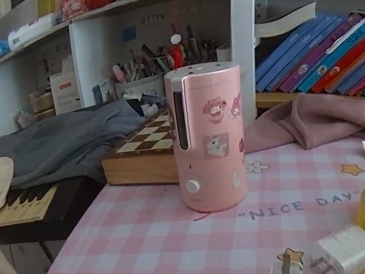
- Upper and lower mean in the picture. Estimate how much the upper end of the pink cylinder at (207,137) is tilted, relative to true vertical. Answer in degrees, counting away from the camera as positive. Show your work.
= Ends: upper (201,64); lower (216,211)
Axis, lower to upper (right, down, forward): [-0.17, -0.92, -0.35]
Up: [-0.18, -0.92, -0.36]
Result: 0
